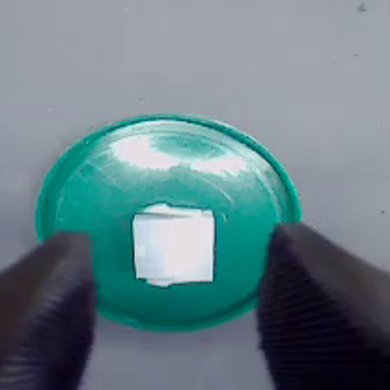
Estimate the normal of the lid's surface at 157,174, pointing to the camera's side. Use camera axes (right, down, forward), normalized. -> [0.01, 0.22, -0.98]
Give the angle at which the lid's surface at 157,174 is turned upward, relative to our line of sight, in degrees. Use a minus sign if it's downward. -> -10
